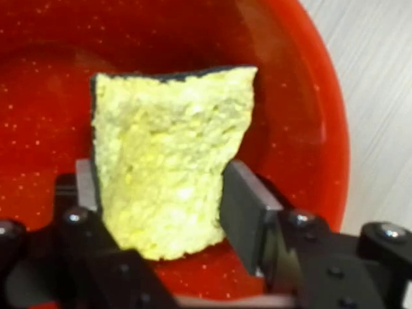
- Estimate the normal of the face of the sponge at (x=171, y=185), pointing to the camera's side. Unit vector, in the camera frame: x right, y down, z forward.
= [0.37, 0.31, -0.88]
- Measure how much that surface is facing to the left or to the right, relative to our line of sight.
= 19 deg right
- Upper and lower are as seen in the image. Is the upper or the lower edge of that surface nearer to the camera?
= upper
